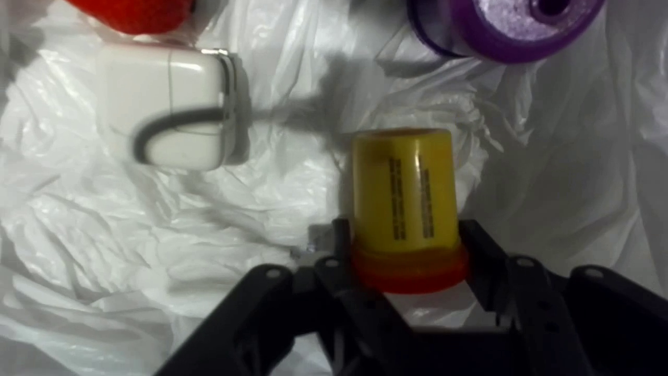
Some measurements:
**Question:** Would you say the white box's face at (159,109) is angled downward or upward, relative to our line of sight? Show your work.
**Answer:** Normal (right, down, forward): [0.03, 0.37, -0.93]
Result: down

